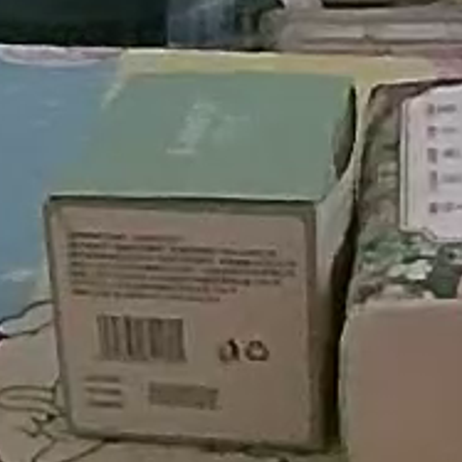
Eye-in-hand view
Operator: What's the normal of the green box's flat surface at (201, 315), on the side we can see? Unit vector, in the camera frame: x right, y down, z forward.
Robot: [-0.19, 0.39, -0.90]
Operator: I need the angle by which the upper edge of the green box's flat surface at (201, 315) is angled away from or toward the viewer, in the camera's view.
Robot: toward the viewer by 27 deg
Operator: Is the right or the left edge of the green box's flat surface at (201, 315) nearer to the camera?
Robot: the right edge
